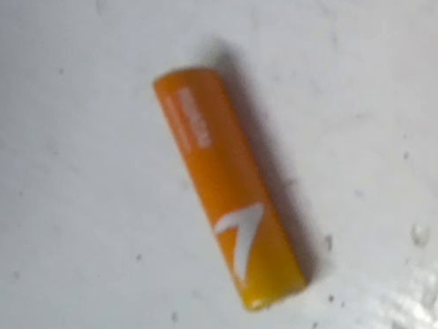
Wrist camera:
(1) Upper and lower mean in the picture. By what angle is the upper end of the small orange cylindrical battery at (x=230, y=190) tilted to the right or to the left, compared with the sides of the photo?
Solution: 22° to the left
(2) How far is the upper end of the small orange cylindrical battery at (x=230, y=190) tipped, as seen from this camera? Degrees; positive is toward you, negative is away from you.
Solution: -12
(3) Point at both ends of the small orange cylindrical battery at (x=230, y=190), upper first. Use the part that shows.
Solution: (x=181, y=69) and (x=276, y=302)
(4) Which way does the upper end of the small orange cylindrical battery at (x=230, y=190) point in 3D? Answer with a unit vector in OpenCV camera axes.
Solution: (-0.31, -0.92, 0.24)
